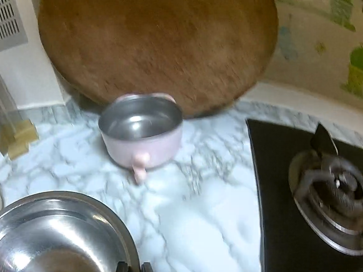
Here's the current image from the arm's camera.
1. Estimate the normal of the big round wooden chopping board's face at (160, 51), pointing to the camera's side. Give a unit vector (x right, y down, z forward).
x=-0.02, y=0.64, z=-0.77
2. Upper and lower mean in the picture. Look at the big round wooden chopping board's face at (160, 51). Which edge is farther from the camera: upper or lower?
lower
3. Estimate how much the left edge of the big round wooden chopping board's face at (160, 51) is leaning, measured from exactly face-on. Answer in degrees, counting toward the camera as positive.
-4
